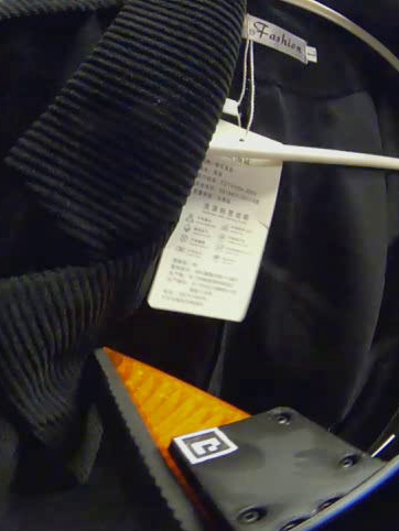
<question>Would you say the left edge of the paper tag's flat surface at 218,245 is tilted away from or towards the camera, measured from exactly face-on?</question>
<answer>Towards the camera.</answer>
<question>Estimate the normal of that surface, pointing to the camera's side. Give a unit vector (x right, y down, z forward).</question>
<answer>[0.43, 0.18, -0.89]</answer>
